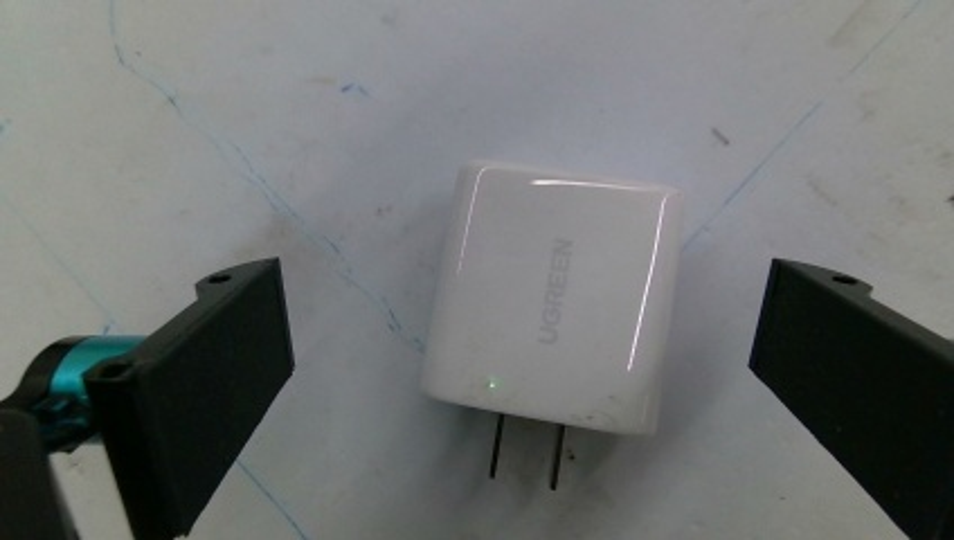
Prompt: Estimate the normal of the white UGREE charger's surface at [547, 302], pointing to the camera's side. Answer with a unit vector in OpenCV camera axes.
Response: (-0.09, -0.13, -0.99)

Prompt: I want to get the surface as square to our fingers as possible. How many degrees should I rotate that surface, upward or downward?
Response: turn it 25° downward

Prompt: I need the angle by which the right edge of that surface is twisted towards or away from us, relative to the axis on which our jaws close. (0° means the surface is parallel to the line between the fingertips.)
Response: 5° towards us

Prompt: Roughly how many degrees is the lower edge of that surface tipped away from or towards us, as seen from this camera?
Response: 4° towards us

